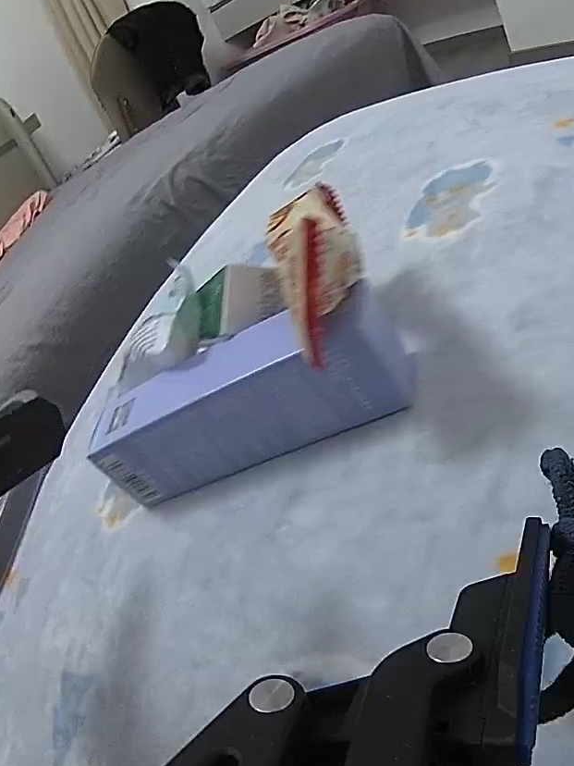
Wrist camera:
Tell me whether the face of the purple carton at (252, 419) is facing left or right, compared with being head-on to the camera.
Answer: left
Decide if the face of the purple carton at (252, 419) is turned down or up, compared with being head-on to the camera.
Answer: down
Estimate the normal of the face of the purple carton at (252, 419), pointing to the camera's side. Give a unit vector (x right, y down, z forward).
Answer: x=-0.12, y=0.67, z=-0.73
